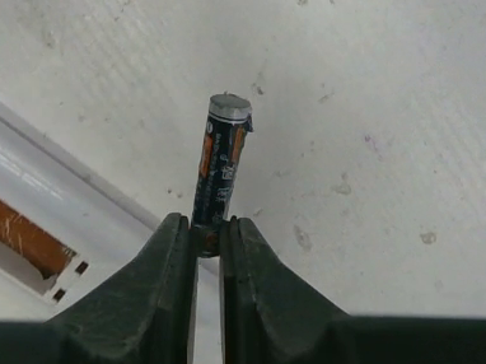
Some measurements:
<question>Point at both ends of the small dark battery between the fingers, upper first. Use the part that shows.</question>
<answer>(x=235, y=95) and (x=198, y=255)</answer>
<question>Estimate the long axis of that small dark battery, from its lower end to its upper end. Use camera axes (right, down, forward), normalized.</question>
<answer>x=0.22, y=-0.87, z=-0.44</answer>
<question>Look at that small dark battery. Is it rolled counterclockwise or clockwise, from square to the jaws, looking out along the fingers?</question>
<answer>Clockwise.</answer>
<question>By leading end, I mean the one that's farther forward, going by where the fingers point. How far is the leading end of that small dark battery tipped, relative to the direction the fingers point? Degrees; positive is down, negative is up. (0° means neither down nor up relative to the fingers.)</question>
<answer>-65</answer>
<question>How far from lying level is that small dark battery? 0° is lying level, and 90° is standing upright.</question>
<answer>5°.</answer>
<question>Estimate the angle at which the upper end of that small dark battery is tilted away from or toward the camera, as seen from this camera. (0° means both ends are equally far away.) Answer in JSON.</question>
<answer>{"direction": "toward", "degrees": 27}</answer>
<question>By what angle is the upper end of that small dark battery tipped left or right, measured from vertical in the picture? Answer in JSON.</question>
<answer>{"direction": "right", "degrees": 13}</answer>
